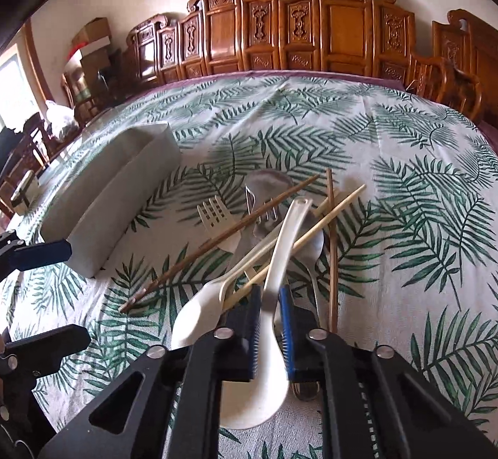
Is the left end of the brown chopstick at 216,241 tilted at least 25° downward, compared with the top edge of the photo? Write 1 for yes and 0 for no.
1
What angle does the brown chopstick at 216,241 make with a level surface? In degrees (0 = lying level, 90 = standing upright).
8°.
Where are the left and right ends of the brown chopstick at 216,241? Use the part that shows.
119,311 and 318,174
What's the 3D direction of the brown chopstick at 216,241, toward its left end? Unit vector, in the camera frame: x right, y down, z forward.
x=-0.83, y=0.56, z=-0.03
